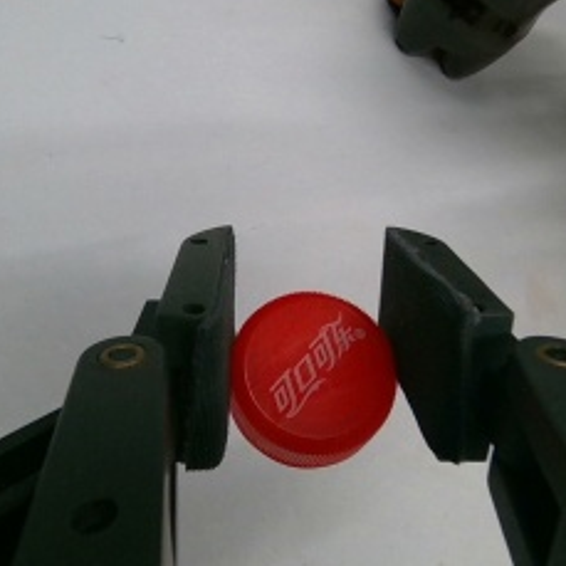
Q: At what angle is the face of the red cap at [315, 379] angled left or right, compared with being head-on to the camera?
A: right by 11°
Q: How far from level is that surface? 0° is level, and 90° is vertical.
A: 17°
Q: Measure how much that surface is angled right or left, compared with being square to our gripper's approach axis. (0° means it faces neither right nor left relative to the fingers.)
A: right by 8°
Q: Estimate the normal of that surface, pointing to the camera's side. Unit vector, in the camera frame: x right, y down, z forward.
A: x=0.13, y=-0.29, z=-0.95
